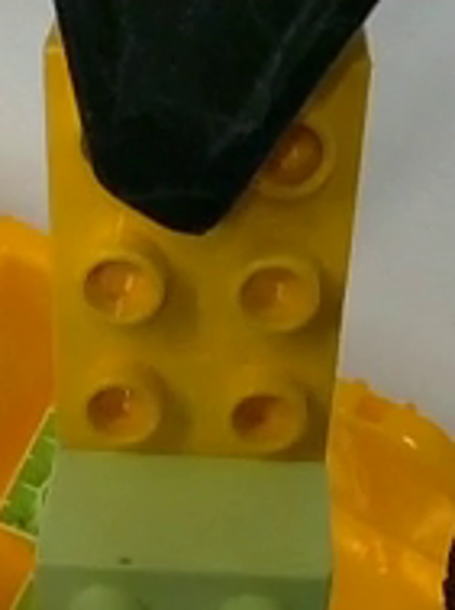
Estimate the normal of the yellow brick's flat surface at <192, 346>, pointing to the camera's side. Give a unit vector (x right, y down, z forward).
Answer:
x=0.04, y=0.47, z=-0.88
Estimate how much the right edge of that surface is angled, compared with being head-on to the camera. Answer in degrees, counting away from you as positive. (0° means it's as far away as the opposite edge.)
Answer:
1
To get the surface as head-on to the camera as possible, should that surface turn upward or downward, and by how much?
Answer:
Turn it up by 30 degrees.
